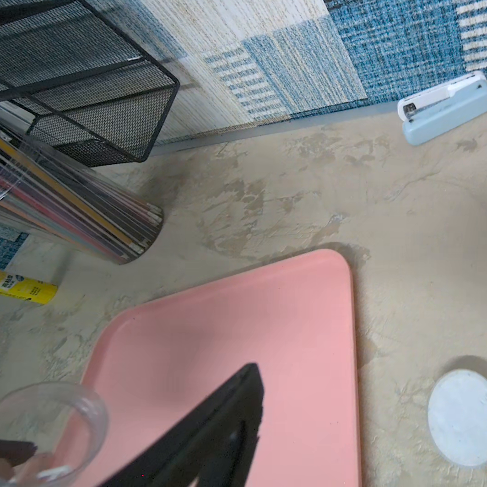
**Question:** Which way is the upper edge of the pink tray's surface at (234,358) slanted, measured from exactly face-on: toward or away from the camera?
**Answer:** Away.

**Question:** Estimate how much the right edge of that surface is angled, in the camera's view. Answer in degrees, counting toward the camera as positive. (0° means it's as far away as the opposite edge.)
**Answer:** 43

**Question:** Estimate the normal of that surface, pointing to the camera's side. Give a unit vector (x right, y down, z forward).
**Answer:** (-0.65, -0.43, -0.63)

